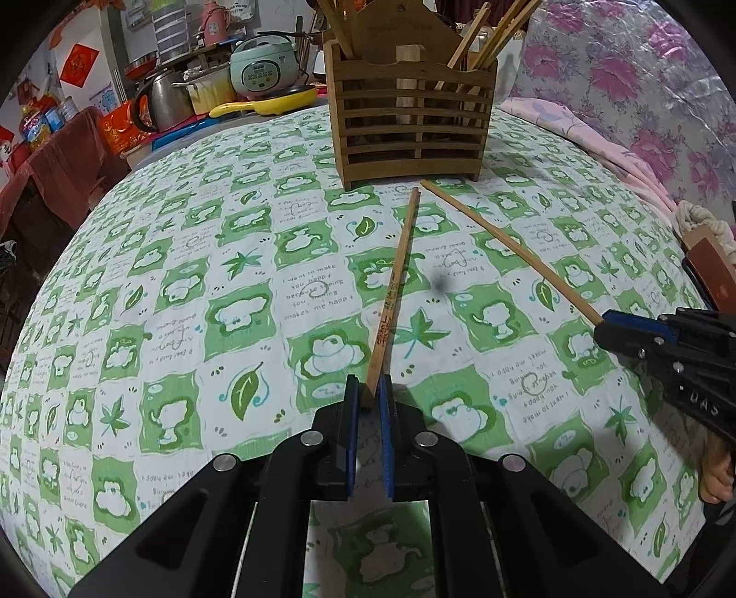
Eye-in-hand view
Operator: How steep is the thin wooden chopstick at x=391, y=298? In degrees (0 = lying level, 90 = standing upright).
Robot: 1 deg.
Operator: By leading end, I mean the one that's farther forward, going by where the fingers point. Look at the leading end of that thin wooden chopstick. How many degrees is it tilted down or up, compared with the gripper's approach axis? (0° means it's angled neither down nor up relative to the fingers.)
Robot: Up by 39 deg.
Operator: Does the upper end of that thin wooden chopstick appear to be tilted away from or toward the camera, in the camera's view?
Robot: Away from the camera.
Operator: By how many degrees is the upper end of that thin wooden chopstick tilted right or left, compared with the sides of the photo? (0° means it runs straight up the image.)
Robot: Right by 13 deg.
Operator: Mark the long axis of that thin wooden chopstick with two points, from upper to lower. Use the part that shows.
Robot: x=416, y=187 and x=364, y=408
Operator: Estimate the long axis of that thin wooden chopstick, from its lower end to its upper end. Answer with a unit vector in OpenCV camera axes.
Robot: x=0.23, y=-0.75, z=0.62
